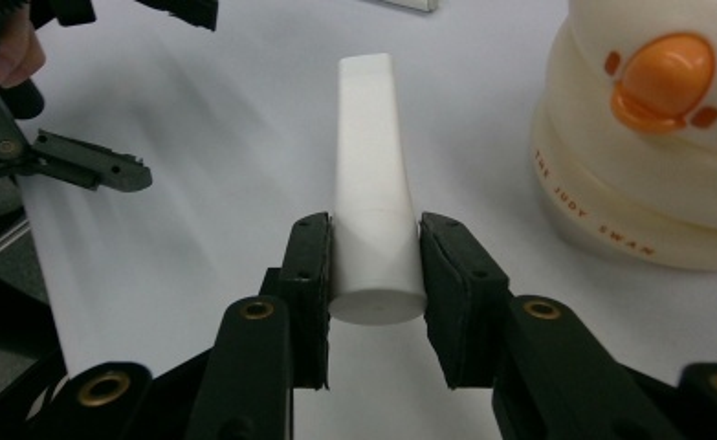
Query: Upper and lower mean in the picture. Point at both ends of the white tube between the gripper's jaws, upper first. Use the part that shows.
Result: (366,55) and (377,325)
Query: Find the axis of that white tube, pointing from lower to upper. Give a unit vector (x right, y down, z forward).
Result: (-0.01, -0.82, 0.57)
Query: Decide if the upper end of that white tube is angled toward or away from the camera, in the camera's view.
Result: away
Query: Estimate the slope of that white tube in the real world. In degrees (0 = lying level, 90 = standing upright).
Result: 9 deg
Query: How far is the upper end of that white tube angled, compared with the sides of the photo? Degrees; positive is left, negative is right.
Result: 2
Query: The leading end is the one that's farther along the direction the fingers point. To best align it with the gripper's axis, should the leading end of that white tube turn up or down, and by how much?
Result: turn it 37 deg down
